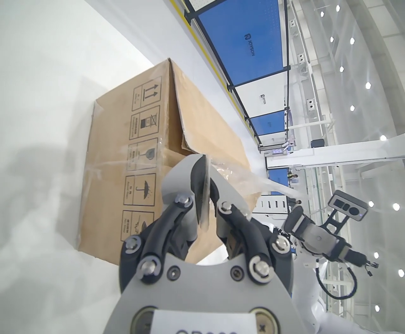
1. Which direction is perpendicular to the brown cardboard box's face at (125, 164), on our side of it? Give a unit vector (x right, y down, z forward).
(-0.46, -0.16, -0.88)
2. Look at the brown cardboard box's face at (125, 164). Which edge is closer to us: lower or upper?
Lower
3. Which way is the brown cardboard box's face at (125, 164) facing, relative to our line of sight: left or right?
Left
